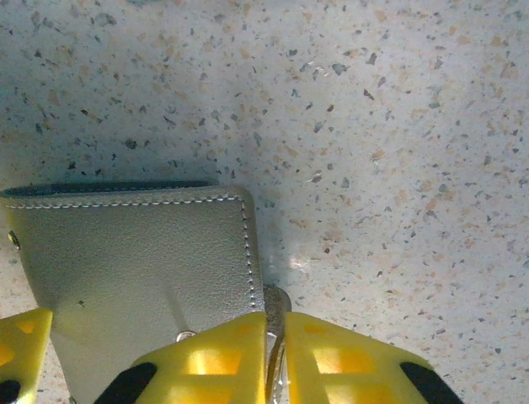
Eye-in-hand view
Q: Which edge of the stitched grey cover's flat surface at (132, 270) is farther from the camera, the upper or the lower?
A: Lower
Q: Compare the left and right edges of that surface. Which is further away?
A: Left
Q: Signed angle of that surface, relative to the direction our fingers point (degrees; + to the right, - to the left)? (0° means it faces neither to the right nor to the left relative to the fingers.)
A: -3
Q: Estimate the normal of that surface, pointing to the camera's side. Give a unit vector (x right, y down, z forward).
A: (-0.08, 0.32, -0.94)
